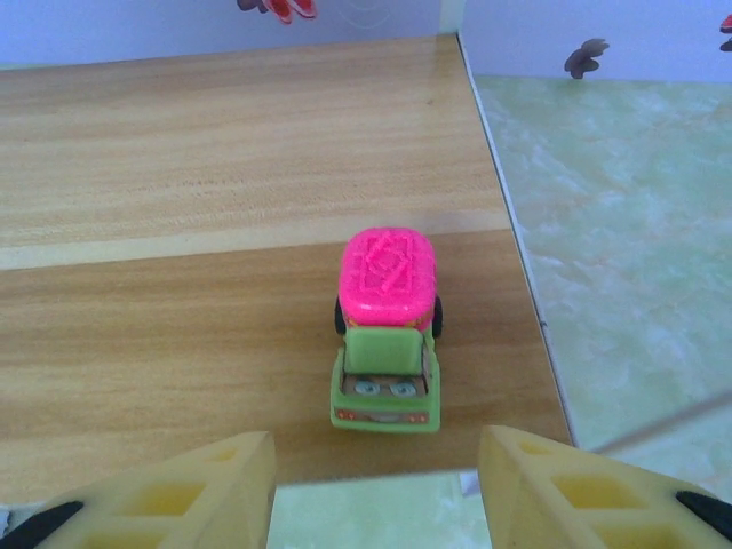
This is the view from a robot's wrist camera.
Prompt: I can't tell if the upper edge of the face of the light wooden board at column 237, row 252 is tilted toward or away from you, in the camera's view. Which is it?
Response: away from me

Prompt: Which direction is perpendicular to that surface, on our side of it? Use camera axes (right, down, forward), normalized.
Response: (-0.04, -0.49, -0.87)

